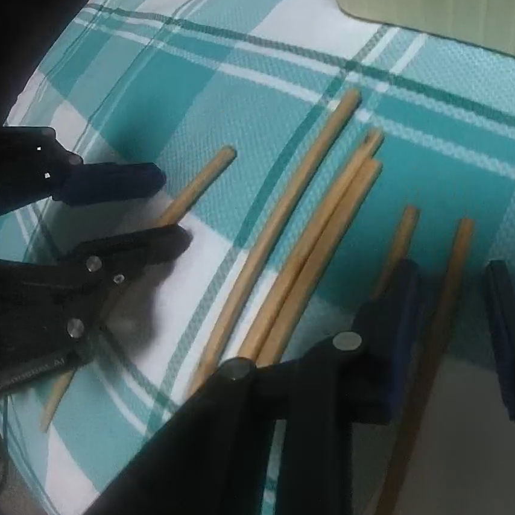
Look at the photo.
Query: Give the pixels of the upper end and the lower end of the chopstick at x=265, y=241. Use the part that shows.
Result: x=358, y=90 and x=193, y=399
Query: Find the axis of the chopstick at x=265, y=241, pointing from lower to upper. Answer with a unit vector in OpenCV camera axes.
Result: [0.49, -0.87, -0.04]
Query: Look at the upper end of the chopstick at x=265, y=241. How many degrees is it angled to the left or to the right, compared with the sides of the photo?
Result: Right by 28 degrees
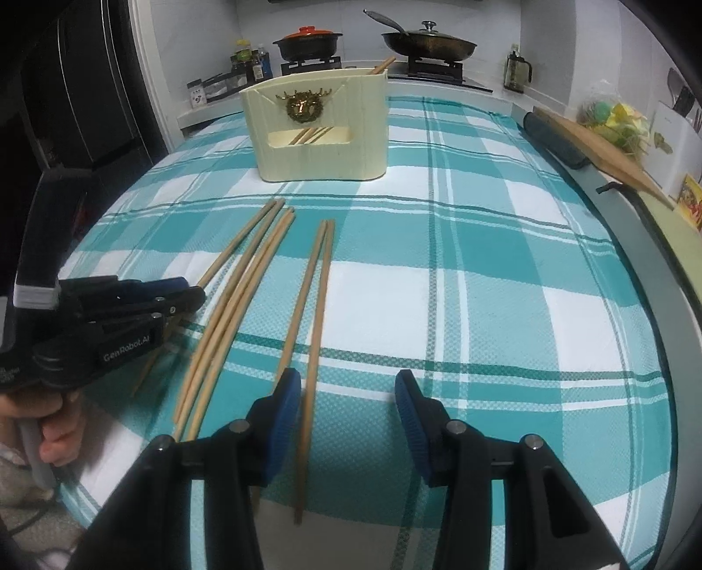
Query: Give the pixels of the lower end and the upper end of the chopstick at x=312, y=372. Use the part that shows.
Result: x=297, y=524 and x=333, y=219
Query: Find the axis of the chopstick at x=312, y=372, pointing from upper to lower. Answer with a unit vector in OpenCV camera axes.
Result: [-0.04, 0.77, -0.64]
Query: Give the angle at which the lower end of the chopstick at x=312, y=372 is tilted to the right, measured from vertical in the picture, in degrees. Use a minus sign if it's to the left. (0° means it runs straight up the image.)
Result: -7
